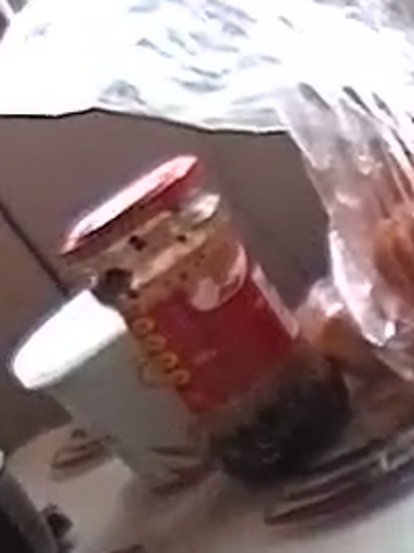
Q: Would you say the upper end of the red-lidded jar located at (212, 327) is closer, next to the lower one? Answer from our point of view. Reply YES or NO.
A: YES
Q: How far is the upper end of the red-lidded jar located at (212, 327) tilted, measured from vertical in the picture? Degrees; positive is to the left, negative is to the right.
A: 32
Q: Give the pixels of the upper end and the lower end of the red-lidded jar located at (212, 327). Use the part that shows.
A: (125, 185) and (301, 469)
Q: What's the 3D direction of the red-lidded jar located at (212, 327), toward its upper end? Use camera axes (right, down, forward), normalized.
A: [-0.51, -0.83, -0.21]
